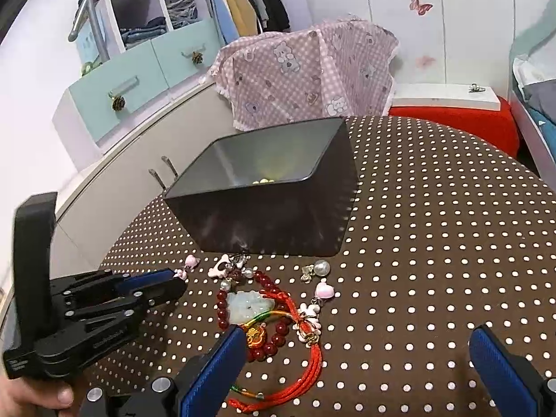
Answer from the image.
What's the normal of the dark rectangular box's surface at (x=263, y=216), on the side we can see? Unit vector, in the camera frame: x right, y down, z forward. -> (-0.36, 0.67, -0.65)
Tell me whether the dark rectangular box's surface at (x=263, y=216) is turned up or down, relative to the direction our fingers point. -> Down
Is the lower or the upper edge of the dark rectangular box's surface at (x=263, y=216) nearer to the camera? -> The upper edge
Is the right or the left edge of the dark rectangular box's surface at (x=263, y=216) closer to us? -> The right edge
